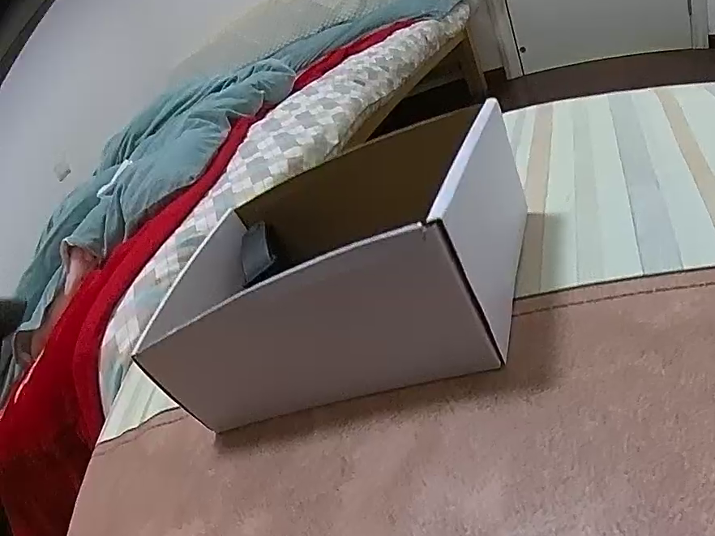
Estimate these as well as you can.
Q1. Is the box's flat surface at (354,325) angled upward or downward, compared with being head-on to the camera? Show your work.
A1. Normal (right, down, forward): (-0.28, 0.62, -0.74)
Result: Down.

